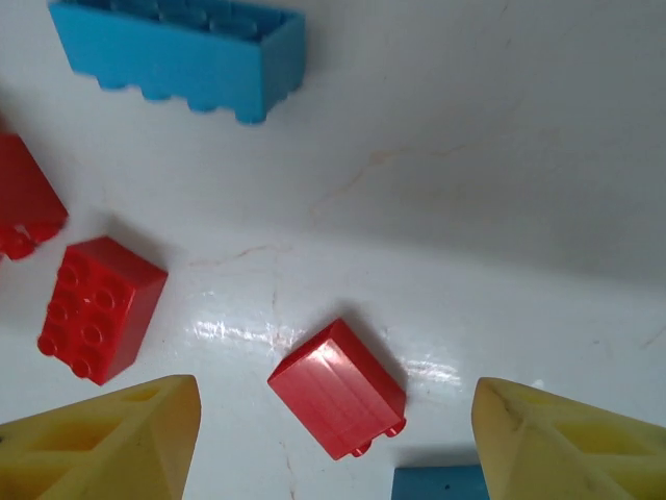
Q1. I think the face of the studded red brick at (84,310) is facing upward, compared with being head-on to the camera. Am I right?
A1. no

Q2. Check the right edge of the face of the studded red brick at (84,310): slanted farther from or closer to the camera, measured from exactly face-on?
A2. closer

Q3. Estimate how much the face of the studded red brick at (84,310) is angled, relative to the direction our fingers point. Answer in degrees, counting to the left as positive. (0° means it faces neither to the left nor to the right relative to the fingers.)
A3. 14

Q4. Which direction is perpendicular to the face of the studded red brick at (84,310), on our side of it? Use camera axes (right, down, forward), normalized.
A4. x=-0.23, y=0.21, z=-0.95

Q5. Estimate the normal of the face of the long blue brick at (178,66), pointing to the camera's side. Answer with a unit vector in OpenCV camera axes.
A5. x=-0.31, y=0.63, z=-0.72

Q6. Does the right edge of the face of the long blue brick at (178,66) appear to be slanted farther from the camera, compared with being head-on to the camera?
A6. no

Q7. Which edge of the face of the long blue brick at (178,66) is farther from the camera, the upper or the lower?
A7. lower

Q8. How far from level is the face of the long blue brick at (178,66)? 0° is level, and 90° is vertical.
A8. 27°

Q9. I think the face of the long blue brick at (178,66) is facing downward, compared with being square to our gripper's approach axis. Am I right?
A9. yes

